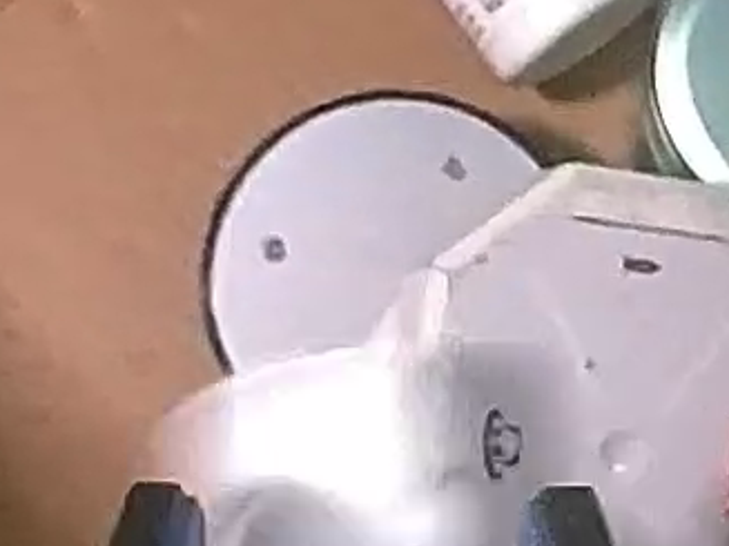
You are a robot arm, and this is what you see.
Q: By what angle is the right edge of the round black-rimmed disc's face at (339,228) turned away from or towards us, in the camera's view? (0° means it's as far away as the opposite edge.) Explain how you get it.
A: Normal (right, down, forward): [-0.06, -0.05, -1.00]
Result: towards us by 5°
